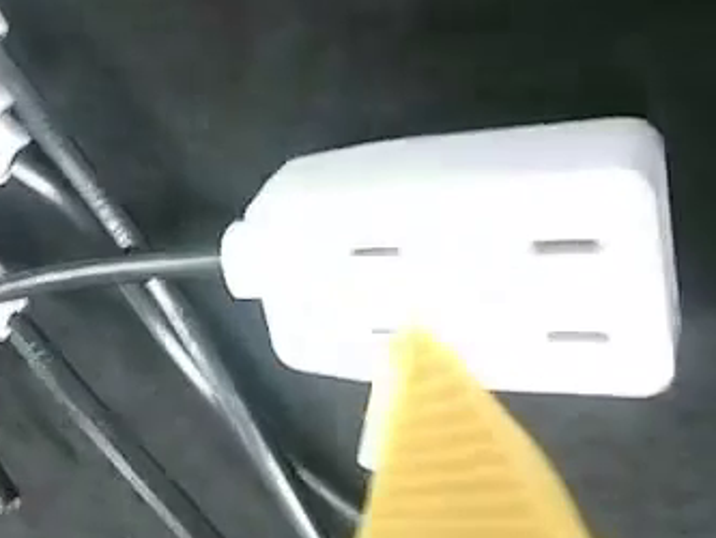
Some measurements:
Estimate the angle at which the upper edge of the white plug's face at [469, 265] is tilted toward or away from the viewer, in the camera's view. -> Toward the viewer by 23°.
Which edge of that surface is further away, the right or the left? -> The left edge.
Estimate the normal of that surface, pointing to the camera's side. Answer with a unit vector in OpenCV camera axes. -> [-0.35, 0.38, -0.86]
